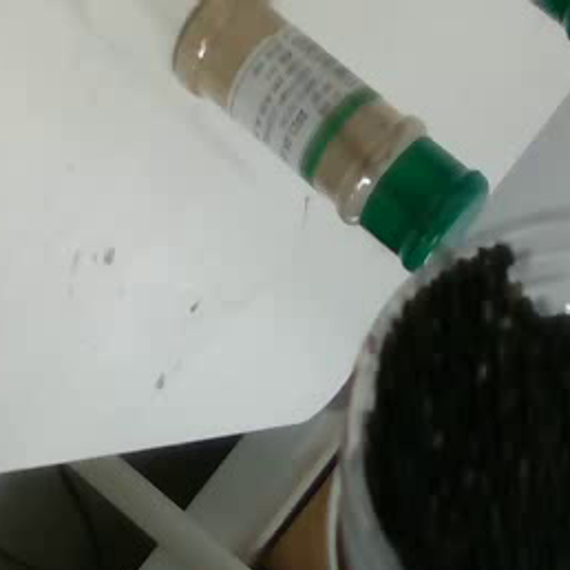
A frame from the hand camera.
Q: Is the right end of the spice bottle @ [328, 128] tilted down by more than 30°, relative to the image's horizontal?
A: Yes
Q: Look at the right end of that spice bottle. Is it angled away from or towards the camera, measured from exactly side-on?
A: Towards
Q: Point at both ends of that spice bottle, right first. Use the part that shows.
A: [459, 237] and [191, 13]
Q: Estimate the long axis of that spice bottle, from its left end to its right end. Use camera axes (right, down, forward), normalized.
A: (0.73, 0.62, -0.28)
